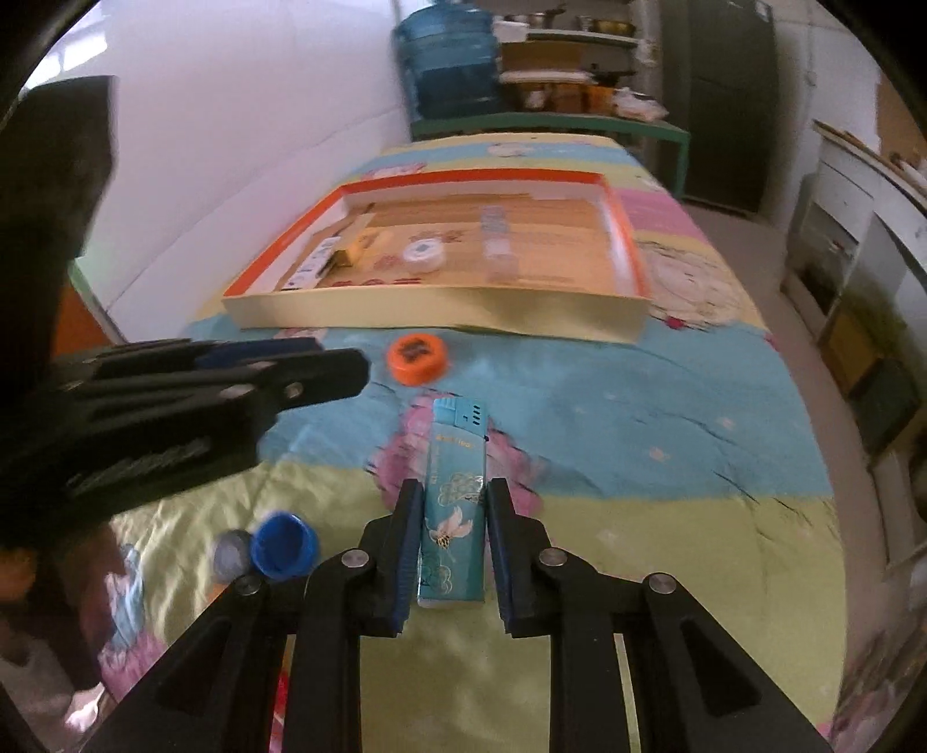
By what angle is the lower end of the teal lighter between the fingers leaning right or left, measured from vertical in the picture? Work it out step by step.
Ends: lower (448, 607); upper (460, 397)
Result: 3 degrees left
